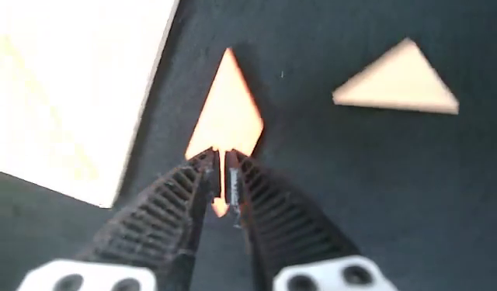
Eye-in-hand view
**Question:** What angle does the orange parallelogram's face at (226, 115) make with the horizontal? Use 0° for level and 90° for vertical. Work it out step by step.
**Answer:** Normal (right, down, forward): x=-0.01, y=0.43, z=-0.90
Up: x=0.02, y=0.43, z=-0.90
Result: 2°.

